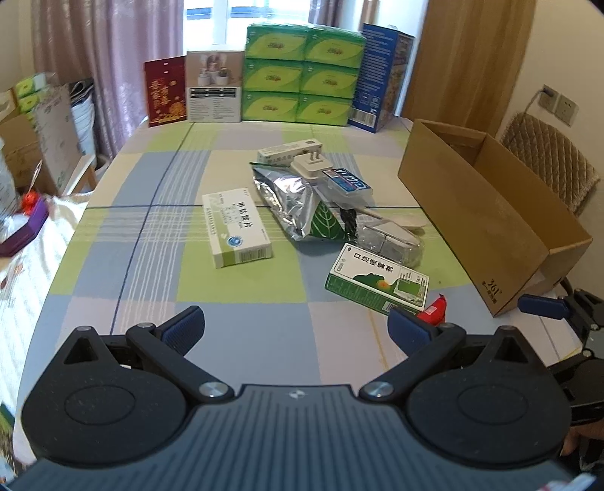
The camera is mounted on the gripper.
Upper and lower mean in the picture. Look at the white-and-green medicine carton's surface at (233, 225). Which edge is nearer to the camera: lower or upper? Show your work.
Normal (right, down, forward): [0.12, -0.69, -0.72]
Result: The lower edge.
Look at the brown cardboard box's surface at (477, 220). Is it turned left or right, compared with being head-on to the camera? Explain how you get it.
Normal (right, down, forward): [-0.97, 0.10, -0.22]
Result: Left.
